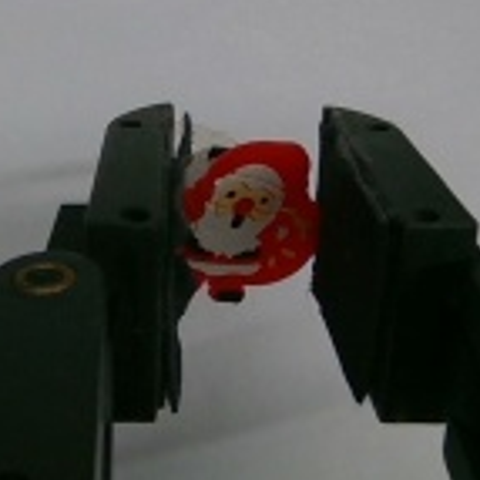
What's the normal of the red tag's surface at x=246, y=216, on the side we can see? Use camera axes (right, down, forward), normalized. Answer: (0.20, 0.31, -0.93)
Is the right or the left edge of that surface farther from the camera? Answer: Right
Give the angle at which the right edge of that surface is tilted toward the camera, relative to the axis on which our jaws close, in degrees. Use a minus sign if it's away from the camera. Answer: -8
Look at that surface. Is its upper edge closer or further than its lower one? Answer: Closer
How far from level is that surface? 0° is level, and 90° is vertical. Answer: 42°
